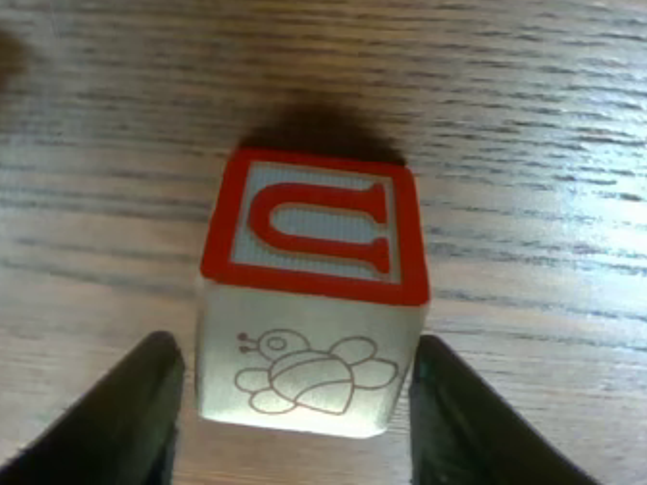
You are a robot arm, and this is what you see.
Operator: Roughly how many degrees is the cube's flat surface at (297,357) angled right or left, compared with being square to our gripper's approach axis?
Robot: 3 deg left
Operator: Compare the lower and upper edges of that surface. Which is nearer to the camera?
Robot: Upper
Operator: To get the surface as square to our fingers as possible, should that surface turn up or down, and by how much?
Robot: Turn it 1 deg up
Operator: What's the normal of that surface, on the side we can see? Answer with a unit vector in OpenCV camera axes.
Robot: (-0.01, 0.58, -0.81)
